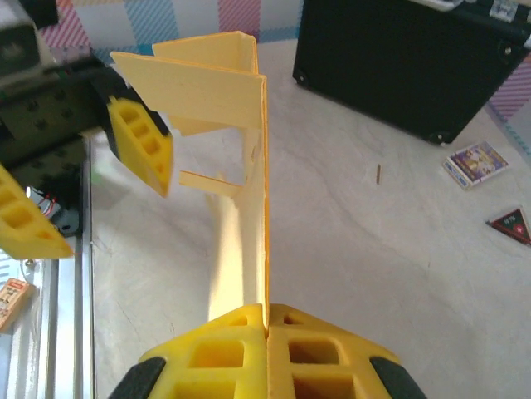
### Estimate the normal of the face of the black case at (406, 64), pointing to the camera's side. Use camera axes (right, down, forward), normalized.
x=-0.50, y=0.76, z=-0.42

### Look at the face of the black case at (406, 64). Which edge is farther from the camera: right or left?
Left

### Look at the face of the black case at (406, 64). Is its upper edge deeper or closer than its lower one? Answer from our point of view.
Closer

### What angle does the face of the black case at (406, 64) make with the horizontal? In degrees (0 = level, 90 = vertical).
88 deg

